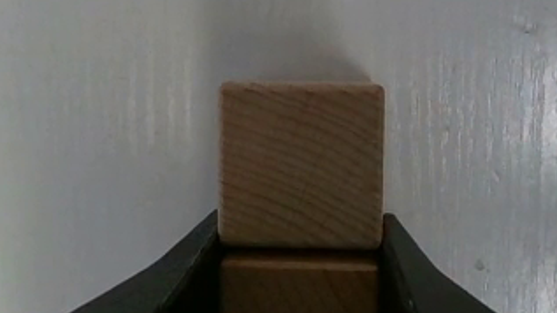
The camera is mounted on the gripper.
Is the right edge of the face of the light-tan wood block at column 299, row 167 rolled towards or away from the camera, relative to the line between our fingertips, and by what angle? 1° towards
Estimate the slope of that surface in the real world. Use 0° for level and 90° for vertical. 7°
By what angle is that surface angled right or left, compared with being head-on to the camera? 4° left
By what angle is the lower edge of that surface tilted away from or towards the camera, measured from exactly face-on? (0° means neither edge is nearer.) 7° away
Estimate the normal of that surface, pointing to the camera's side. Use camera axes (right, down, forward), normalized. x=-0.10, y=0.10, z=-0.99
